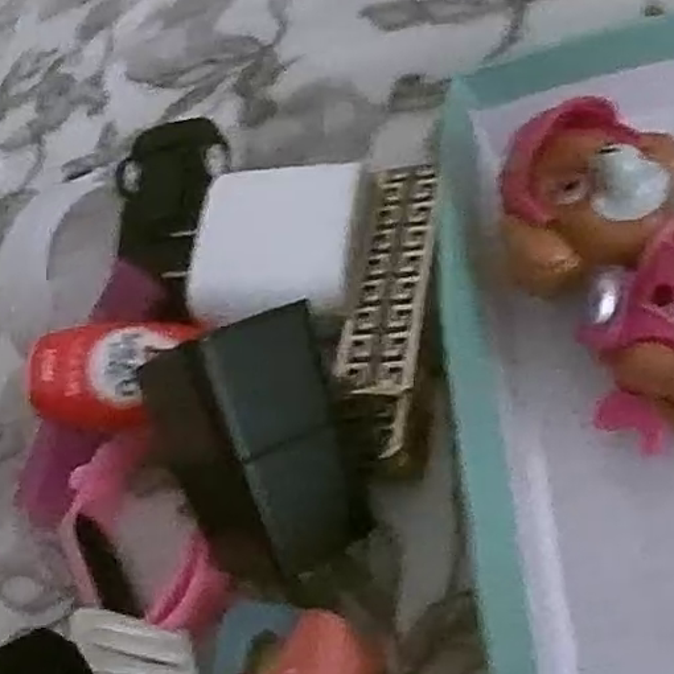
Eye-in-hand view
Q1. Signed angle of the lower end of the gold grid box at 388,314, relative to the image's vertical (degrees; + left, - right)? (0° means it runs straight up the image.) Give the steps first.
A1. Ends: lower 378,476; upper 405,153
Result: 5

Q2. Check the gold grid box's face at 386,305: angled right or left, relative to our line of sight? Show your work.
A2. Normal (right, down, forward): (-0.40, -0.45, -0.80)
Result: left

